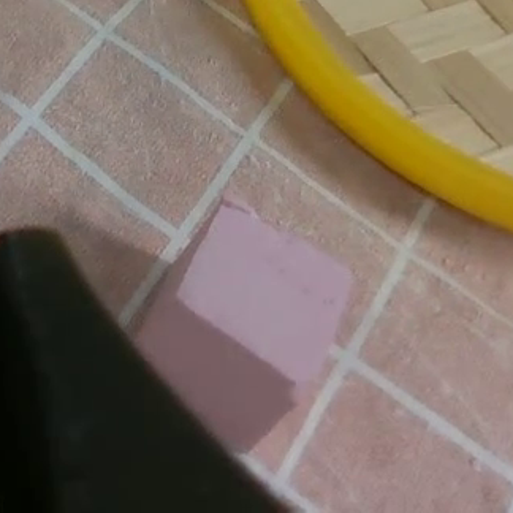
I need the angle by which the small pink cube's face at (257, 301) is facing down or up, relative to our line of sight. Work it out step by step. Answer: Normal (right, down, forward): [0.42, -0.49, -0.76]
Result: Up by 31 deg
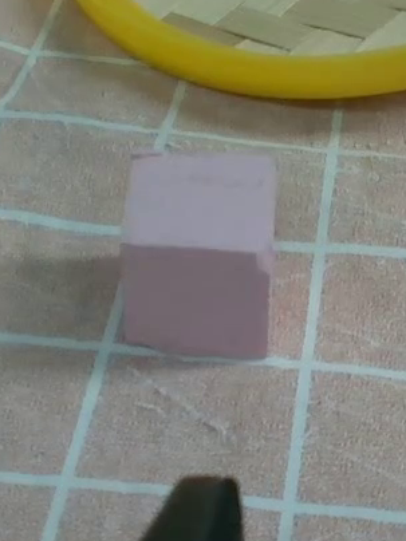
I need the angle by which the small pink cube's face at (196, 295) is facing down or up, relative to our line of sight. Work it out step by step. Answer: Normal (right, down, forward): [-0.15, 0.69, -0.71]
Result: Down by 45 deg
